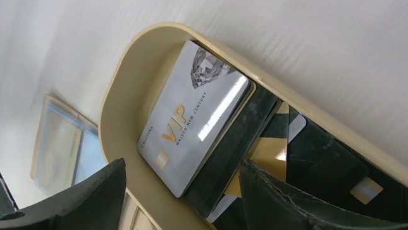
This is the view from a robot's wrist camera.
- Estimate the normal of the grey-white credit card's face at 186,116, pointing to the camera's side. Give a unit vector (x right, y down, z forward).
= x=-0.60, y=-0.05, z=-0.80
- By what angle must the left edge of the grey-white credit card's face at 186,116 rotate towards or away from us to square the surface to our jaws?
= Turn it 41 degrees towards us
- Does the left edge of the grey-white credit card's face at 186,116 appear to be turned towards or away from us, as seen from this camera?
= Away
